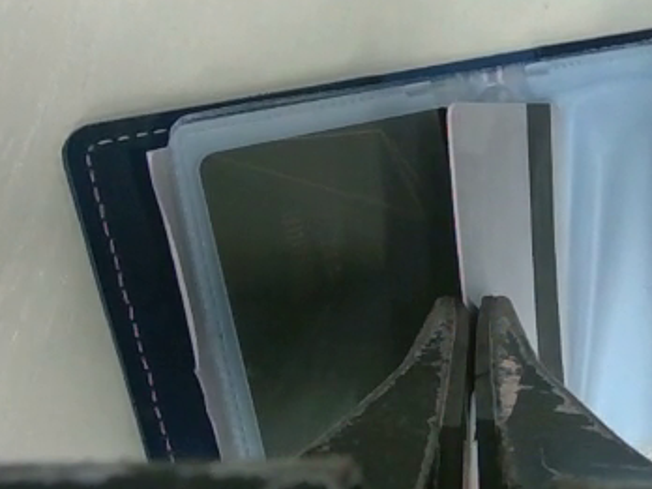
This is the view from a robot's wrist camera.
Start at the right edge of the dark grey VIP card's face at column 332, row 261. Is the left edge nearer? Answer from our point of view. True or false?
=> true
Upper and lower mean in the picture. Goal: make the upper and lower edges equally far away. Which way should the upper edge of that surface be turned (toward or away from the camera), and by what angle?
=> turn it away from the camera by 7 degrees
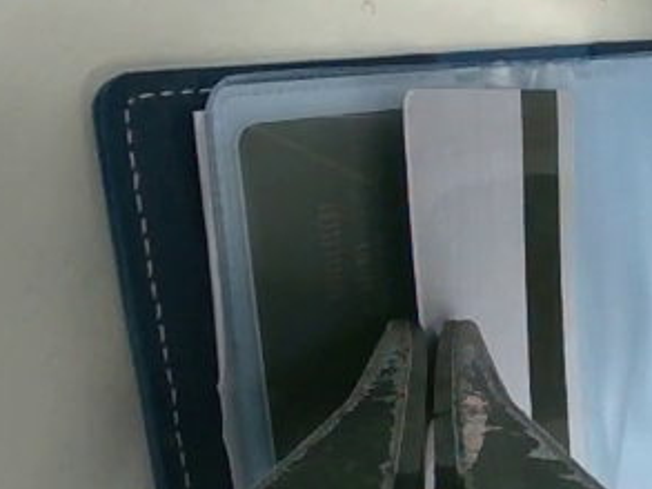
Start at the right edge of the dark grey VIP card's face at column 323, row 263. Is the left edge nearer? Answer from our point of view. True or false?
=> true
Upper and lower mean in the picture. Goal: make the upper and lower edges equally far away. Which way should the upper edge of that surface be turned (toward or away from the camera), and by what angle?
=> turn it away from the camera by 7 degrees
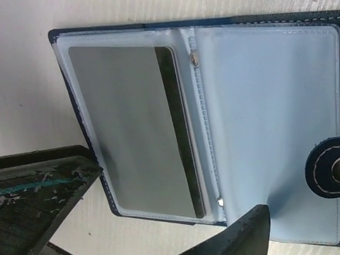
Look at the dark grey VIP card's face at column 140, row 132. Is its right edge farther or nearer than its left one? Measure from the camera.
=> nearer
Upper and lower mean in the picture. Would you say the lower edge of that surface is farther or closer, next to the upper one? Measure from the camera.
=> farther
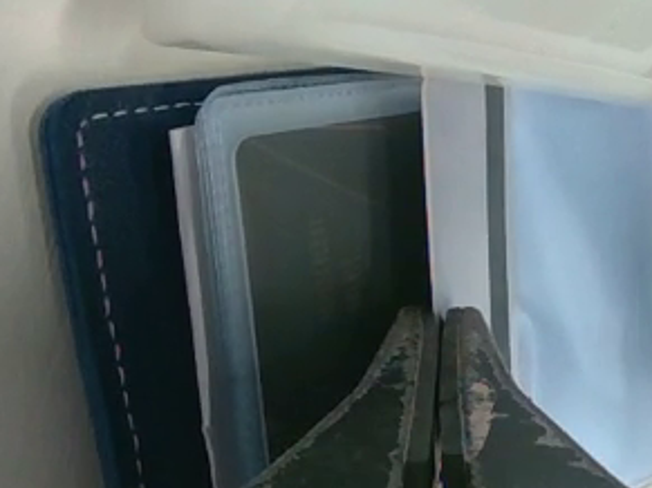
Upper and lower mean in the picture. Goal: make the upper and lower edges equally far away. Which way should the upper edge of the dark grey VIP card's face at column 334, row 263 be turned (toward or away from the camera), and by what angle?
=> turn it away from the camera by 1 degree
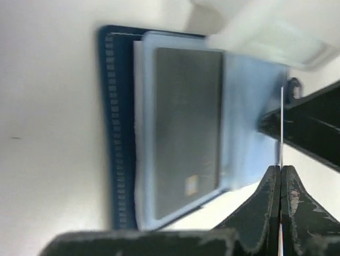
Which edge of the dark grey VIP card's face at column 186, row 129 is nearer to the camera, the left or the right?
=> left
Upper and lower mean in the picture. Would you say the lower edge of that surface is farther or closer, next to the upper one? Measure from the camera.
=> farther
